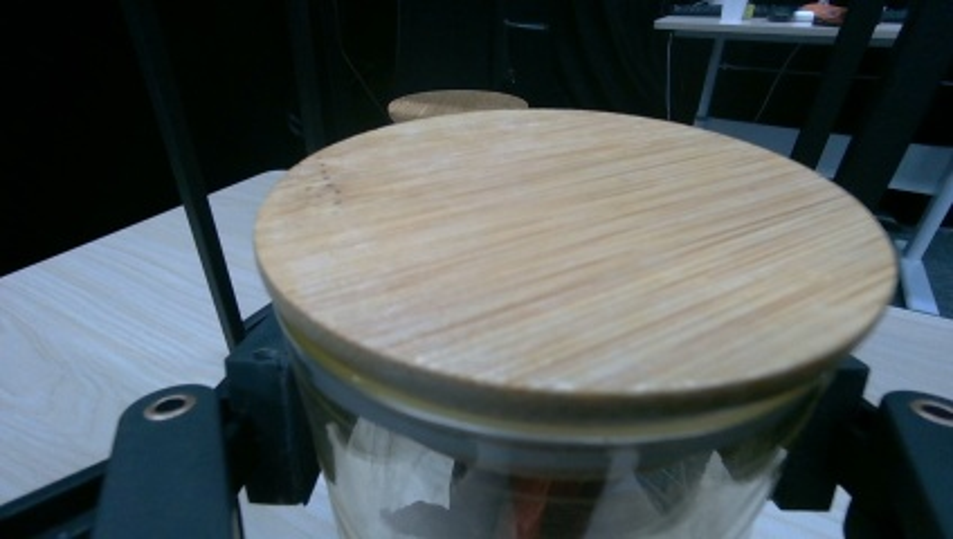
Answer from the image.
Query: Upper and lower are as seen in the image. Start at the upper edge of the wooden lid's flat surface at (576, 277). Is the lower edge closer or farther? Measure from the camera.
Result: Closer.
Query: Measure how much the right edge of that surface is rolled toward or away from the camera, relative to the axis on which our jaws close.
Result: 1° away.
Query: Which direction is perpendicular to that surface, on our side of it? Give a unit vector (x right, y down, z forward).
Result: (0.02, -0.82, -0.57)
